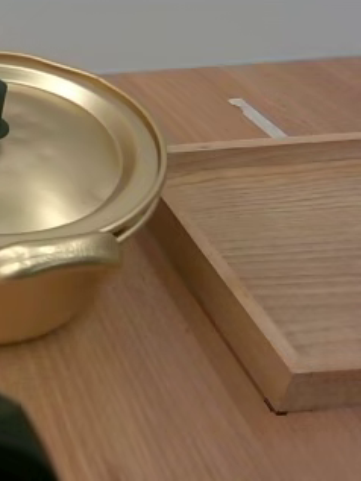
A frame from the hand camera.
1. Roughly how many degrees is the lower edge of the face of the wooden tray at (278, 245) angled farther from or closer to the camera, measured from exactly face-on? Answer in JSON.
{"direction": "closer", "degrees": 52}
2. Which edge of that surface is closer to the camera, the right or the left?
The left edge
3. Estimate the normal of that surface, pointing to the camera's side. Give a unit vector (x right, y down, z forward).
[0.21, -0.75, -0.62]
